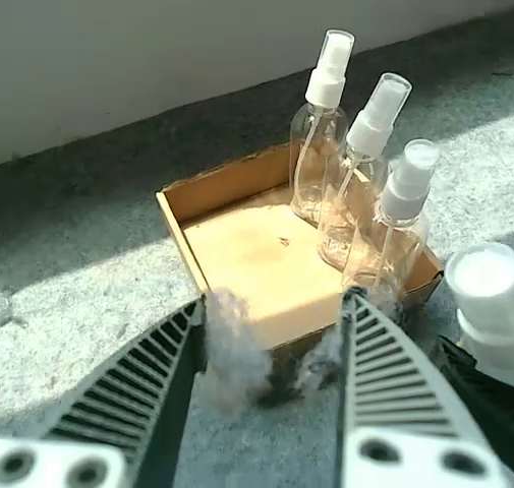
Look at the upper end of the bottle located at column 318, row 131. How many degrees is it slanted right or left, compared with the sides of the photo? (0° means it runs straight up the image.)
12 degrees right
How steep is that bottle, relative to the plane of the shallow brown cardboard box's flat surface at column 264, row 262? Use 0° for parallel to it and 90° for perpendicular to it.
82 degrees
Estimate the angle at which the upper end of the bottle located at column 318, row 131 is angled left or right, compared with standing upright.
5 degrees right
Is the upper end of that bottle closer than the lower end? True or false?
true
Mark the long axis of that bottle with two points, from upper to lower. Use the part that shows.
column 340, row 30 and column 298, row 222
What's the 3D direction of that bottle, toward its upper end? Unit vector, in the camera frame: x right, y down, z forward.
[0.08, -0.66, -0.75]
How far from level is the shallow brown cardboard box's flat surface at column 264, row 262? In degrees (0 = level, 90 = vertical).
1 degree
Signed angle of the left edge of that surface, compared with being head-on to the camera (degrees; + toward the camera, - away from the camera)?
0
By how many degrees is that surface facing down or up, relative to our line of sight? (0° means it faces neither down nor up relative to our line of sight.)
32 degrees up
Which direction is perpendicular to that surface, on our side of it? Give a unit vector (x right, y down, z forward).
[-0.01, -0.57, -0.82]
